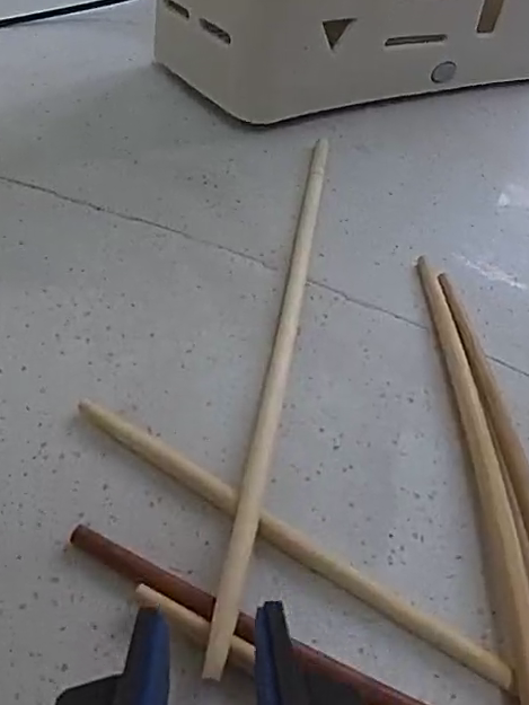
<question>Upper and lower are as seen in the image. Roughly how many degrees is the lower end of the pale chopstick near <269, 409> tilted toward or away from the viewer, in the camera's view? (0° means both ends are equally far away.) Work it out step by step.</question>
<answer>Ends: lower <211, 679>; upper <323, 140>
Axis, upper to lower (right, down, forward): x=-0.16, y=0.72, z=-0.67
Result: Toward by 45 deg</answer>
